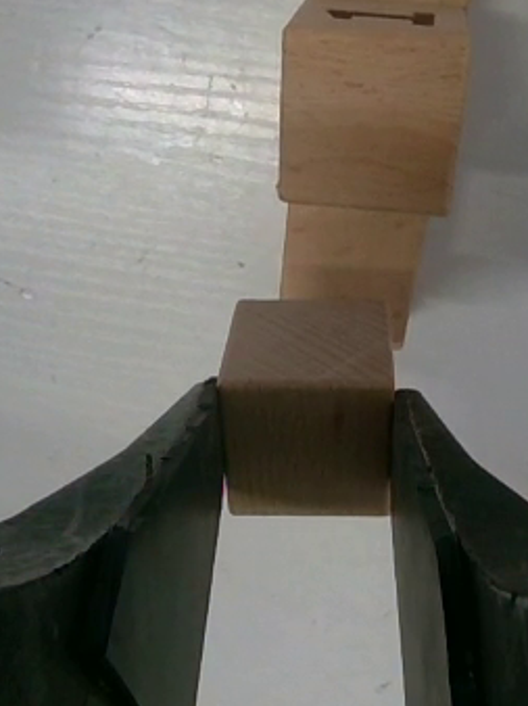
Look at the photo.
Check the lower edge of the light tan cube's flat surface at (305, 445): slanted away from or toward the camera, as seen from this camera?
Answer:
away from the camera
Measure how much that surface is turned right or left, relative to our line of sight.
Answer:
3 degrees left
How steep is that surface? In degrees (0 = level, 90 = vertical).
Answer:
8 degrees
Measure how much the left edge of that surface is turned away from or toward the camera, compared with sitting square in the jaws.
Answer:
0 degrees
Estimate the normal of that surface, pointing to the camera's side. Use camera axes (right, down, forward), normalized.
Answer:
(-0.09, 0.46, -0.88)
